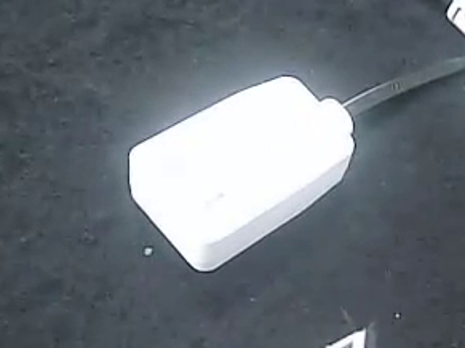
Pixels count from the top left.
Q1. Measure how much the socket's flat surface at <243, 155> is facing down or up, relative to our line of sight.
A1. Up by 29 degrees.

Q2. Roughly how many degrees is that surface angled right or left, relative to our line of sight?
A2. Right by 4 degrees.

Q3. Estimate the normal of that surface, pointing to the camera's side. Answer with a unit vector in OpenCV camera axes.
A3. x=0.05, y=-0.47, z=-0.88

